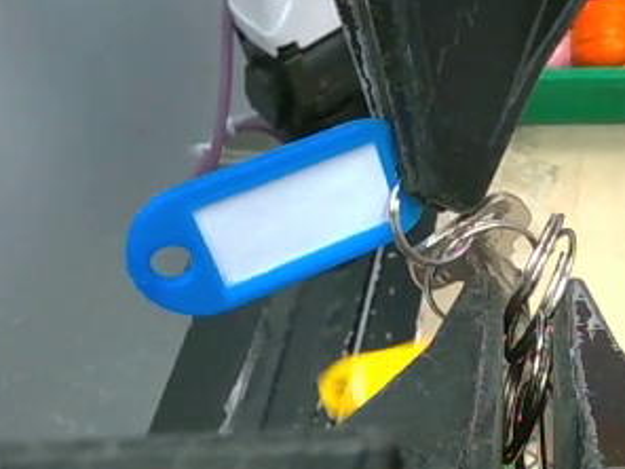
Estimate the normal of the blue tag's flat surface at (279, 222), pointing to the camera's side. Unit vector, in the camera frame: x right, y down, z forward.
x=0.18, y=0.37, z=-0.91
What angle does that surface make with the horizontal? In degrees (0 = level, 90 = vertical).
65 degrees
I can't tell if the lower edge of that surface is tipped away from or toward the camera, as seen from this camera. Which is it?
Away
